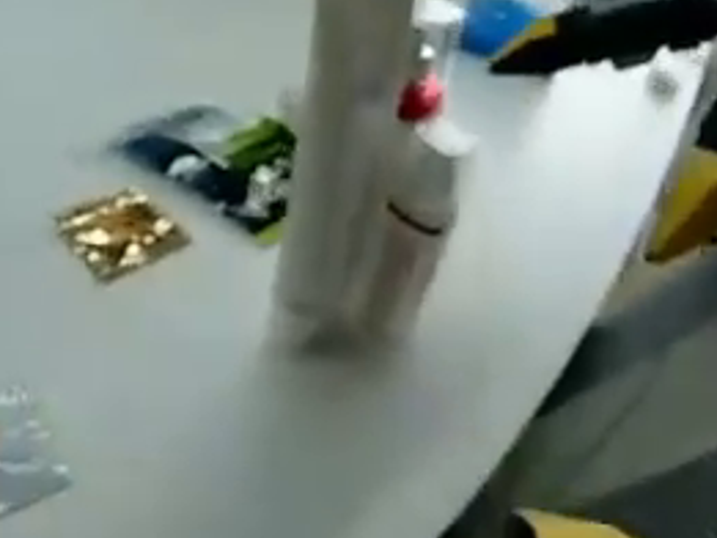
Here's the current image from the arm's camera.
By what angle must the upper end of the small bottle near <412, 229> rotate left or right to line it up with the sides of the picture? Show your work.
Ends: upper <440, 117>; lower <379, 340>
Result: Turn it left by 16 degrees.
